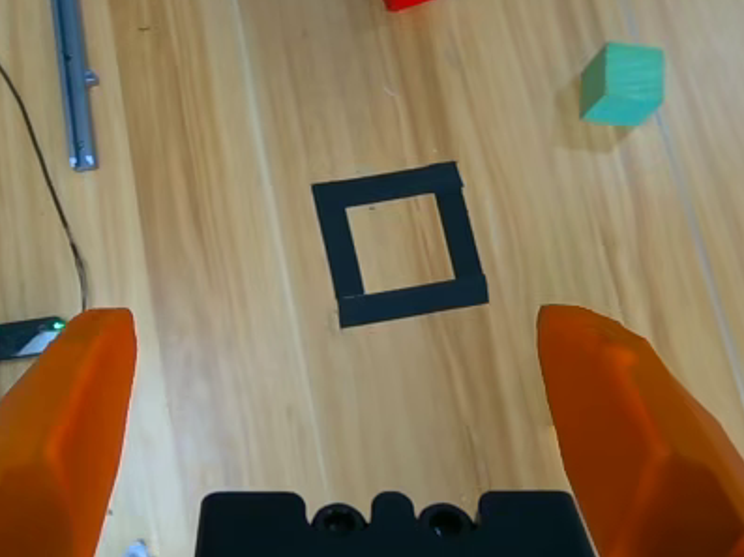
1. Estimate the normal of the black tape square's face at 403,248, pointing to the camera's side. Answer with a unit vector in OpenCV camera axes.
x=0.12, y=-0.22, z=-0.97
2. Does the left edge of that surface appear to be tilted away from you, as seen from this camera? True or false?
False
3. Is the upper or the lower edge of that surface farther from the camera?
Upper
